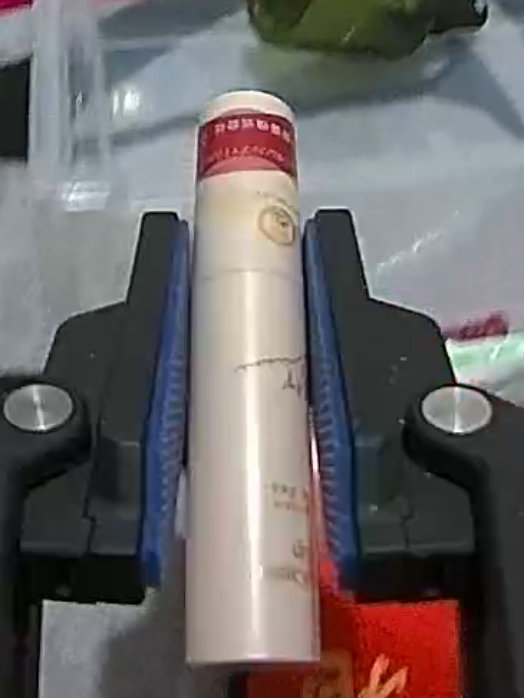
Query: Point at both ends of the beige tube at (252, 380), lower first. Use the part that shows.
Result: (259, 665) and (245, 91)
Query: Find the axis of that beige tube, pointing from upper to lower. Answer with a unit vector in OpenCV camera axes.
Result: (0.03, 0.89, -0.46)
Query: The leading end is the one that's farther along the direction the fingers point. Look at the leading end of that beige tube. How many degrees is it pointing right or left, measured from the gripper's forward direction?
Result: 1 deg left
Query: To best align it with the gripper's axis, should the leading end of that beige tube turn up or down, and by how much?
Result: turn it 26 deg down
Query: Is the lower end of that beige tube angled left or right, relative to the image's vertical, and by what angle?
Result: 1 deg right
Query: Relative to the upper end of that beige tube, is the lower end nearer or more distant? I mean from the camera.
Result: nearer
